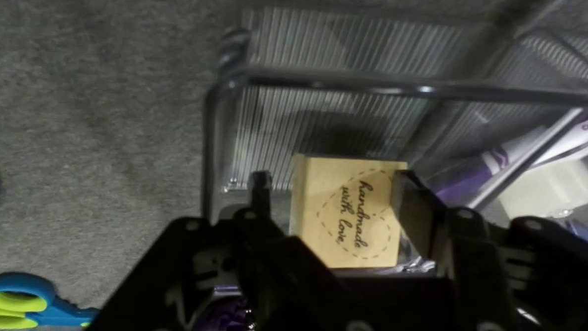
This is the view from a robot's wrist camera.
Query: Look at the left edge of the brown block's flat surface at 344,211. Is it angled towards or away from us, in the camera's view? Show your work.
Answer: Normal (right, down, forward): (0.23, 0.08, -0.97)
Result: Towards.
